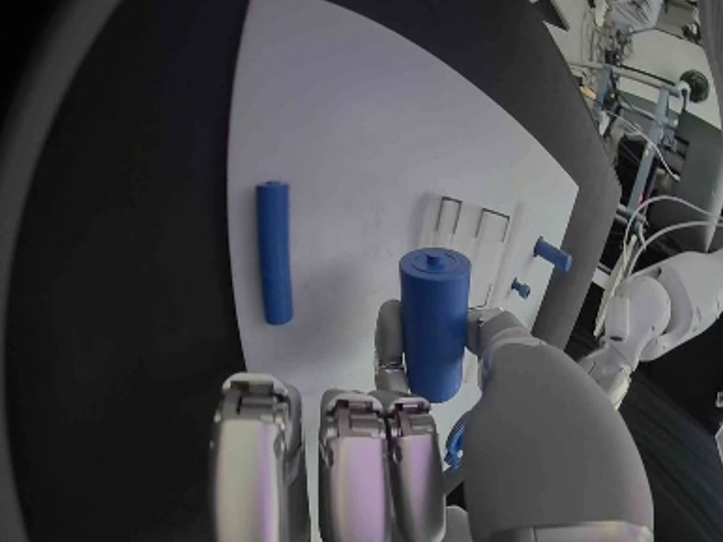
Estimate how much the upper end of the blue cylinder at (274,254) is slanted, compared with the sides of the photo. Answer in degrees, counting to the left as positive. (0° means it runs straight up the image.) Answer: 5
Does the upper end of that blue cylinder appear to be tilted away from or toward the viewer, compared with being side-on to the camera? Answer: toward the viewer
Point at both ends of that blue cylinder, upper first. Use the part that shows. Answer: (270,182) and (282,324)
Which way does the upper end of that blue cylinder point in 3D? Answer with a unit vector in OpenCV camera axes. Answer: [0.02, -0.94, -0.33]
